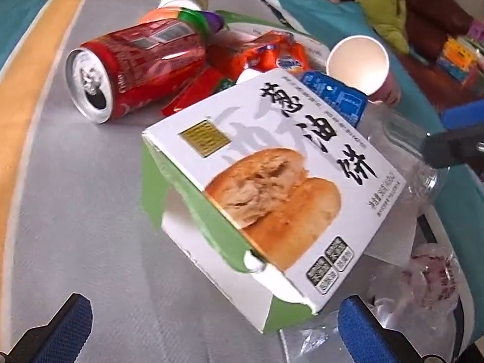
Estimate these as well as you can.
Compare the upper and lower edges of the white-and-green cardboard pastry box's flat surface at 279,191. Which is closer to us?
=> the lower edge
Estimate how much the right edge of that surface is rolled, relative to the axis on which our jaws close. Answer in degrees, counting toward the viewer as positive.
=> -11
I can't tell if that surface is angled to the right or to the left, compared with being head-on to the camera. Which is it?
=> to the right
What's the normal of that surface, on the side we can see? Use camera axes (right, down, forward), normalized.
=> (0.29, -0.50, -0.81)
